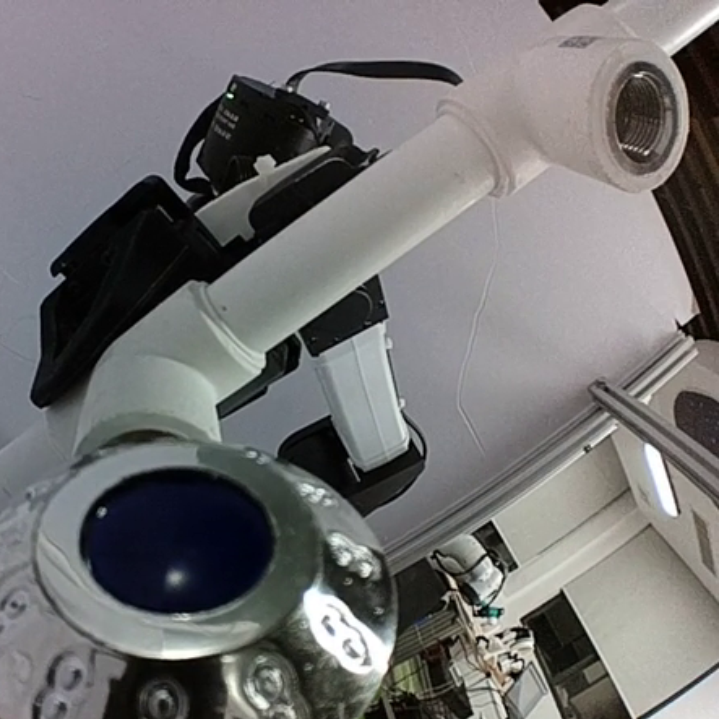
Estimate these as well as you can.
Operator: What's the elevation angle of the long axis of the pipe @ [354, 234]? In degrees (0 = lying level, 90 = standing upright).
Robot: 86 degrees
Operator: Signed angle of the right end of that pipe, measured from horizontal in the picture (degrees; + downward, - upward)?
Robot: -35
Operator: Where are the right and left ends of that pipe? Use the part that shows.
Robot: [482, 143] and [226, 325]
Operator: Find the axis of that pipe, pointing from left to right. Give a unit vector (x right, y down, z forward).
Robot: [0.83, -0.54, -0.10]
